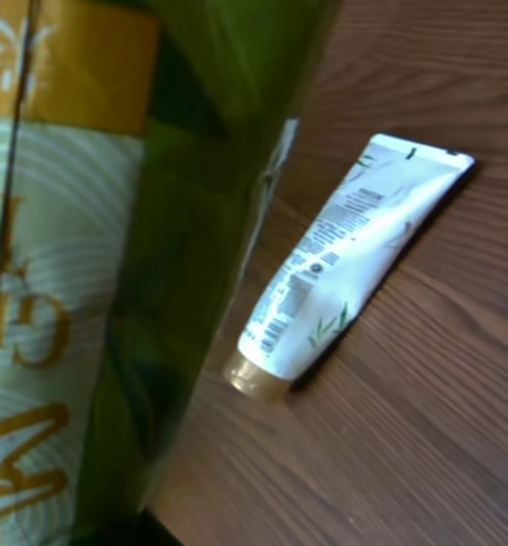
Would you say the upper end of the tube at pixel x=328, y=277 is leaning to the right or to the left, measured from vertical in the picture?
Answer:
To the right
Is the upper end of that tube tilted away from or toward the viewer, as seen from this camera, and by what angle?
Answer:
1° toward the viewer
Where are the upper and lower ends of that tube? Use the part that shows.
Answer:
x=423, y=140 and x=246, y=394
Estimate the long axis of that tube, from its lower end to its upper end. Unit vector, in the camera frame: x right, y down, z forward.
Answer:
(0.50, -0.86, -0.07)
